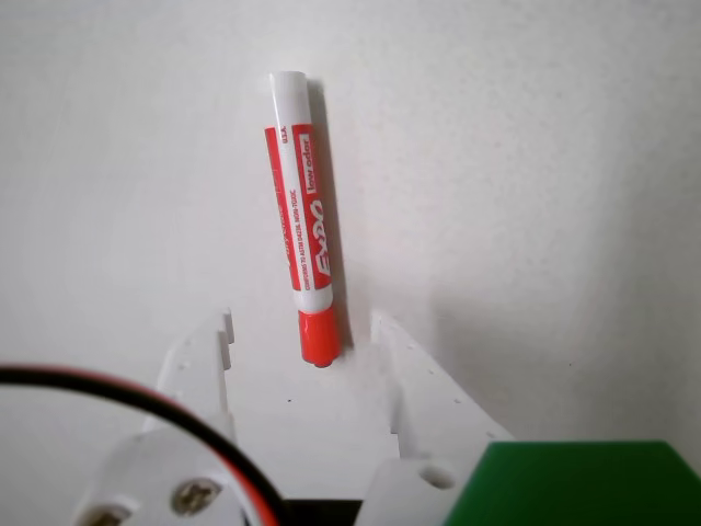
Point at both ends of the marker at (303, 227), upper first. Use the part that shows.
(281, 72) and (322, 367)

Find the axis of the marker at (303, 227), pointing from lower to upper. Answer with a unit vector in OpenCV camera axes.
(-0.09, -0.94, -0.33)

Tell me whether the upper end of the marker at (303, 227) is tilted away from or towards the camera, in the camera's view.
Towards

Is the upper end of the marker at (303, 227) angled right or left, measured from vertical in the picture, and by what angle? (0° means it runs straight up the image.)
Left by 8 degrees

